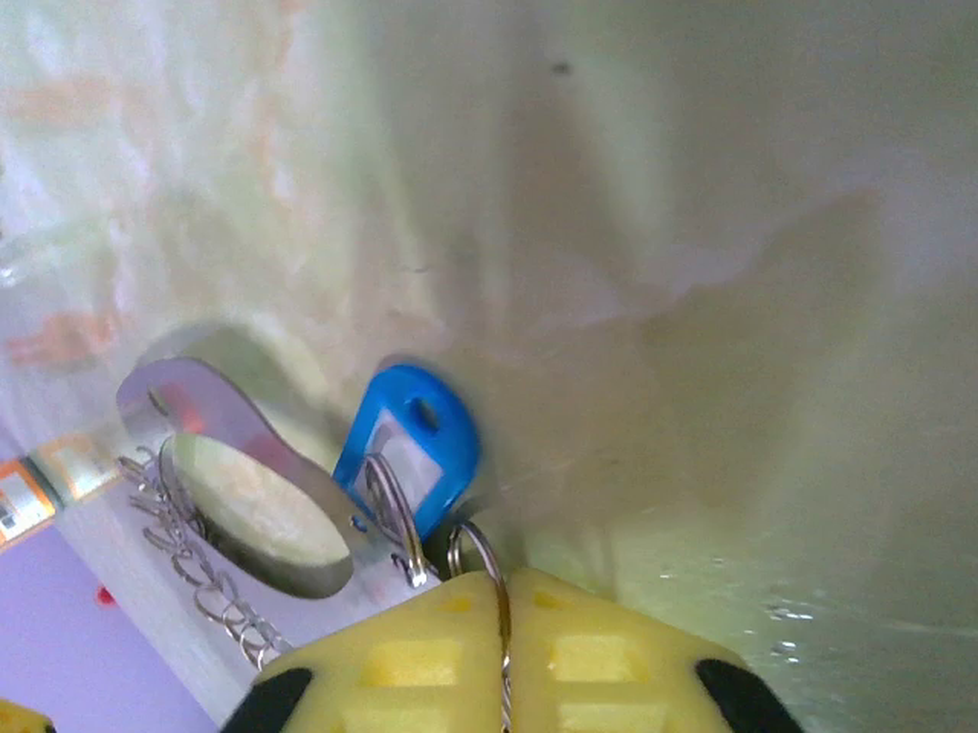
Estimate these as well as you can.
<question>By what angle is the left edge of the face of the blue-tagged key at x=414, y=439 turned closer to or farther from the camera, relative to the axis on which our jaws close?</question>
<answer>39 deg farther from the camera.</answer>
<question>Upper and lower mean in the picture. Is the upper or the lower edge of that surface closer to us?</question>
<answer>The upper edge.</answer>
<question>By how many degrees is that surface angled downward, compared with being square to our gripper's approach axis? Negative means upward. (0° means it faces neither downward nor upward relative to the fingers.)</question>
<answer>6</answer>
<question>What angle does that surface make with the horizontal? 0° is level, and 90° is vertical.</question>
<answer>4 deg.</answer>
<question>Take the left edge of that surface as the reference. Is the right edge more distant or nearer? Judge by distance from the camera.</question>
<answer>Nearer.</answer>
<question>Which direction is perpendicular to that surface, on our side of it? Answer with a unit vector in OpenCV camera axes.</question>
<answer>x=-0.63, y=0.41, z=-0.65</answer>
